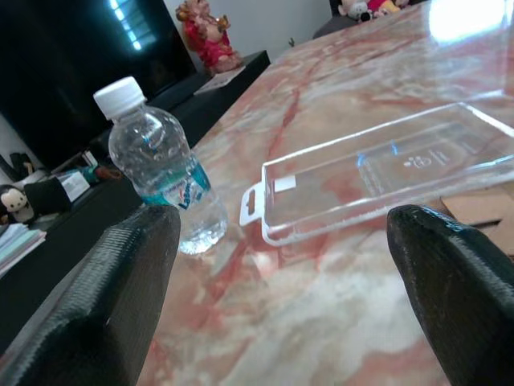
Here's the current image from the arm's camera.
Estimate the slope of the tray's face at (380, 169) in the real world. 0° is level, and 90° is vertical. 1 deg
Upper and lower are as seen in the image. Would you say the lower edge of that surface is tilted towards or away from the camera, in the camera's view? towards
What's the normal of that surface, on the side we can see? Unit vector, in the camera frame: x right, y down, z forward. x=-0.38, y=-0.77, z=-0.52
